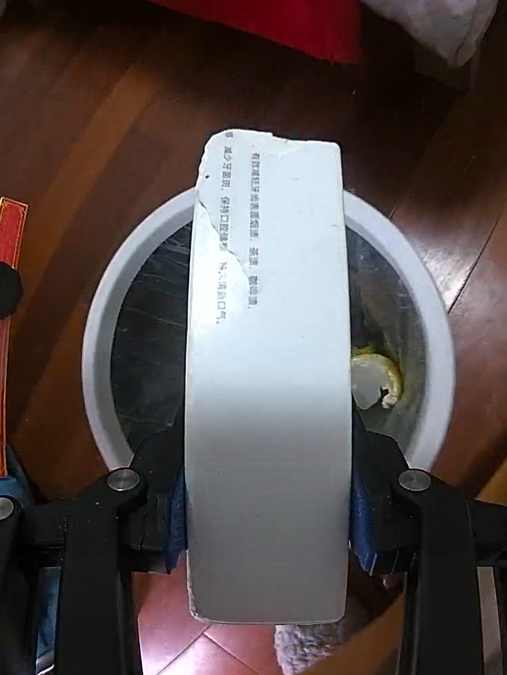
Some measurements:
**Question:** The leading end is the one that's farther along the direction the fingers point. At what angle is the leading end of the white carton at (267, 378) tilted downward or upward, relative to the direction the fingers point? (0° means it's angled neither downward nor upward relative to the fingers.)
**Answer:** 62 degrees upward

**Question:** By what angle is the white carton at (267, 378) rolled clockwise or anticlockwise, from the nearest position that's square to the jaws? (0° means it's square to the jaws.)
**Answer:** 0 degrees

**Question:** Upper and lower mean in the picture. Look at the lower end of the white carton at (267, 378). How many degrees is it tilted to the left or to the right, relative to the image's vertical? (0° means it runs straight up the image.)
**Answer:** 0 degrees

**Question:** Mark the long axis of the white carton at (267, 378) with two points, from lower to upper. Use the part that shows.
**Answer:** (267, 624) and (267, 130)

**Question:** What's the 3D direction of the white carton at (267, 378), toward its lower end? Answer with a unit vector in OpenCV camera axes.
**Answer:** [-0.01, 0.99, -0.13]

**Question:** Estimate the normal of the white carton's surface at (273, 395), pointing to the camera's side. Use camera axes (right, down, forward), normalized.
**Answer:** [-0.02, -0.13, -0.99]

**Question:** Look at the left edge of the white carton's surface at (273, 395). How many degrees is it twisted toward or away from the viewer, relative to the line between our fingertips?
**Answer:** 0 degrees

